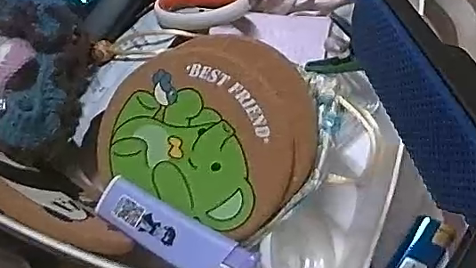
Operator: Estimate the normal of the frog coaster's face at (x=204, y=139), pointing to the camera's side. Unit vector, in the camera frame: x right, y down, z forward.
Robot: (-0.39, 0.02, -0.92)
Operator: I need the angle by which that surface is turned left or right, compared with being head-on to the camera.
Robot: left by 26 degrees
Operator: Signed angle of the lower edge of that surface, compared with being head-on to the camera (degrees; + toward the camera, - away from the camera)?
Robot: -2
